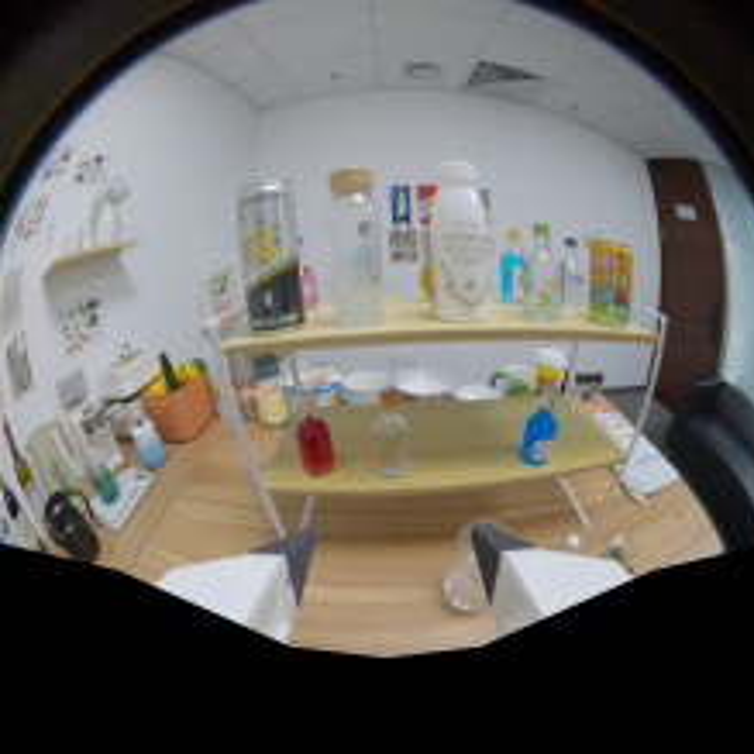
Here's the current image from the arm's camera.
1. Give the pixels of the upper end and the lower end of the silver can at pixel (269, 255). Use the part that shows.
(266, 182) and (277, 329)
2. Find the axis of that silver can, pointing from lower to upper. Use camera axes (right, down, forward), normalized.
x=-0.04, y=-0.92, z=-0.40
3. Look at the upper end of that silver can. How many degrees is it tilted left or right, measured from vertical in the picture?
4 deg left.
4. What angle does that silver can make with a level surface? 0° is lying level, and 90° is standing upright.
88 deg.
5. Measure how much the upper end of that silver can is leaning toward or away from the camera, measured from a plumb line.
1 deg toward.
